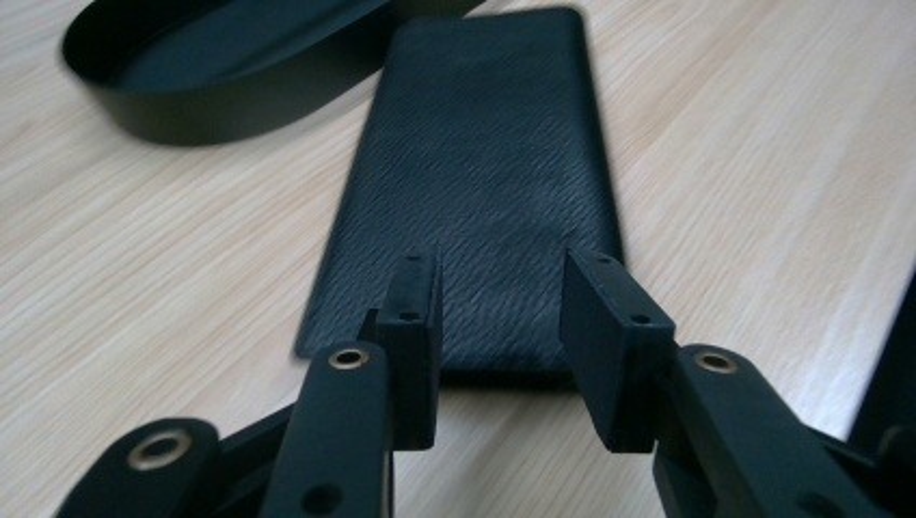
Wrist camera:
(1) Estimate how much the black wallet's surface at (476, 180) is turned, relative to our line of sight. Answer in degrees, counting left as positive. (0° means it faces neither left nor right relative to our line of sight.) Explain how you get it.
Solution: Normal (right, down, forward): x=-0.09, y=-0.57, z=-0.81
Result: 5
